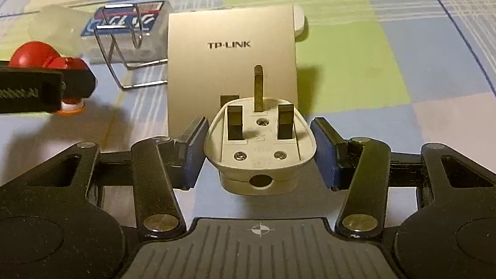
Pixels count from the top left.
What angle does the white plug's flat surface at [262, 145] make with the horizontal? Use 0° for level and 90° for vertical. 15 degrees
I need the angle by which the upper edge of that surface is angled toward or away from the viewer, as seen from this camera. 45 degrees away from the viewer
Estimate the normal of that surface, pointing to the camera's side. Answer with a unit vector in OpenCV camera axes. x=-0.02, y=-0.72, z=-0.69
